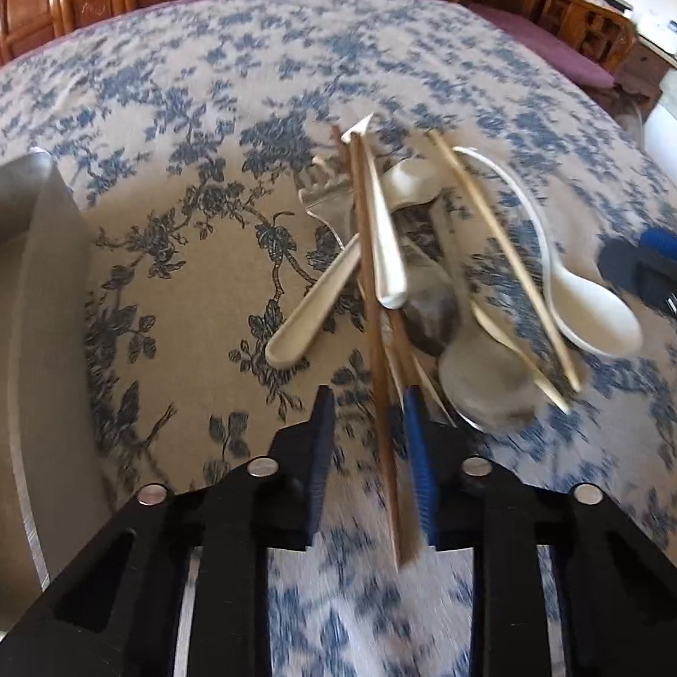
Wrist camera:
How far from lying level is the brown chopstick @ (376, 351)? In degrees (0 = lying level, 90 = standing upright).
8°
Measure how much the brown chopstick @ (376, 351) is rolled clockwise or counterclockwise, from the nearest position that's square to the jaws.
counterclockwise by 7°
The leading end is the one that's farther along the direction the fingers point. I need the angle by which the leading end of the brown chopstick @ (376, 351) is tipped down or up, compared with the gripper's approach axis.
up by 54°
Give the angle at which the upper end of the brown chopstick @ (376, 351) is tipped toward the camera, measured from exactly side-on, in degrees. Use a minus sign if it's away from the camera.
-19
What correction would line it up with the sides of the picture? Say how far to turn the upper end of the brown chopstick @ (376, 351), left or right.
turn it right by 6°
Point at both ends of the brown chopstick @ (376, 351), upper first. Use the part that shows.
(354, 134) and (397, 567)
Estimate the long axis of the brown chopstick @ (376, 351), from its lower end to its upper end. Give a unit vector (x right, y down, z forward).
x=-0.06, y=-0.96, z=0.27
